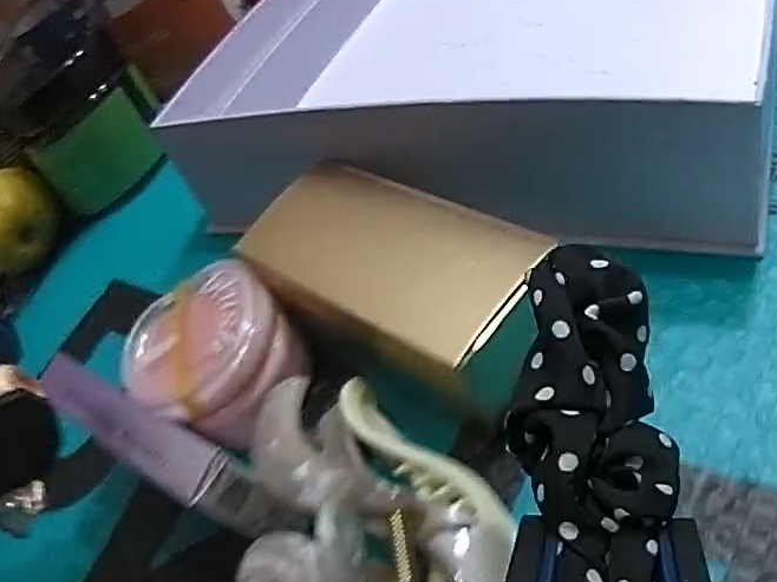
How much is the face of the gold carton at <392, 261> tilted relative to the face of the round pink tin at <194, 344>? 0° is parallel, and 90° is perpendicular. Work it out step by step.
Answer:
Normal (right, down, forward): (-0.38, -0.59, -0.71)
Other normal: (-0.37, -0.58, -0.72)
Result: 1 degree
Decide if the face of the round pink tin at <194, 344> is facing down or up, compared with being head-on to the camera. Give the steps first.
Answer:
Normal (right, down, forward): (-0.37, -0.58, -0.72)
Result: Up
